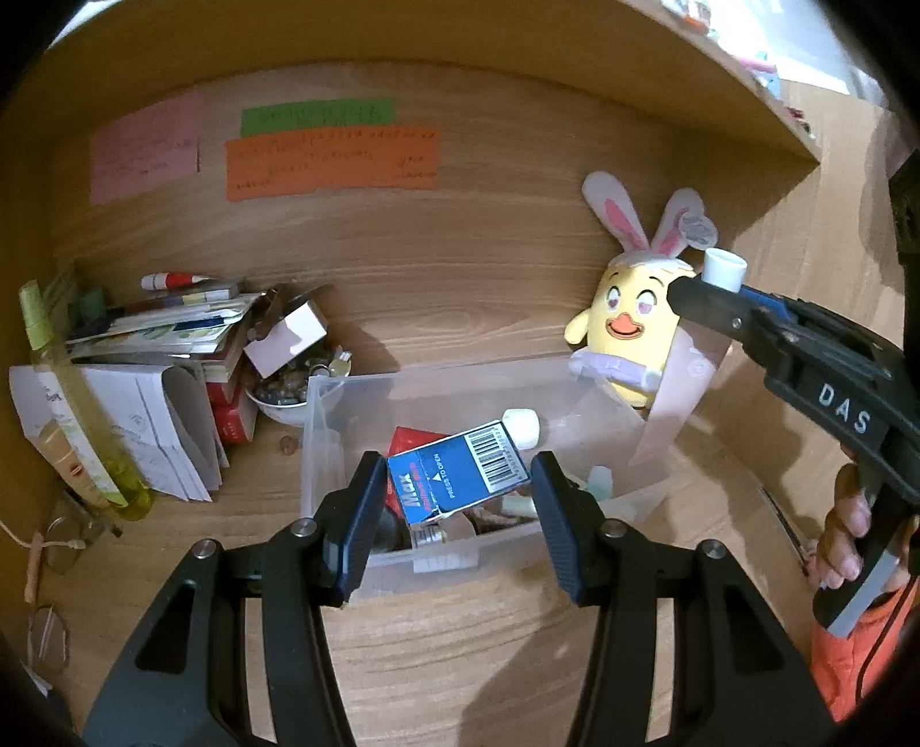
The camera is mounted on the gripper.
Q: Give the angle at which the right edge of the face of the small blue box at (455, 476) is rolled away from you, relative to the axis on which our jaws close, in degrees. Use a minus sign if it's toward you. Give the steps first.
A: Normal (right, down, forward): (0.05, -0.60, -0.80)
Line between the fingertips: (1.00, 0.01, 0.01)
Result: 2
